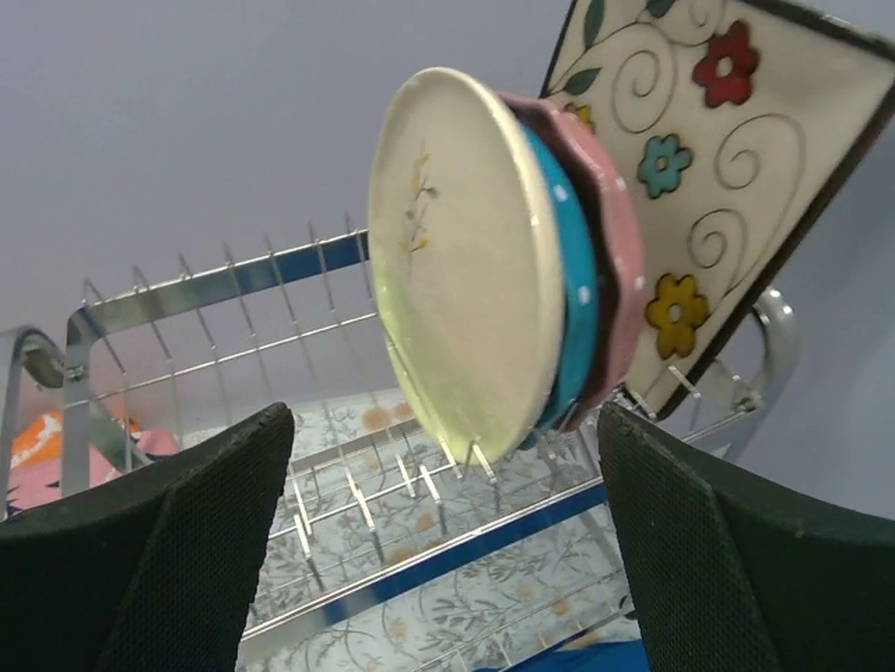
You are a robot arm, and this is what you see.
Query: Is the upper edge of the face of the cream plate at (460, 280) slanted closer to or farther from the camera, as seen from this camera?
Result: closer
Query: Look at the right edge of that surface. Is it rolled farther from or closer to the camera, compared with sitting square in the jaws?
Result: closer
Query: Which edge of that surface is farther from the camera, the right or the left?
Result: left
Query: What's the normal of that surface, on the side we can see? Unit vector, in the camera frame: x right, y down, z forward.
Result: x=-0.90, y=0.16, z=-0.40
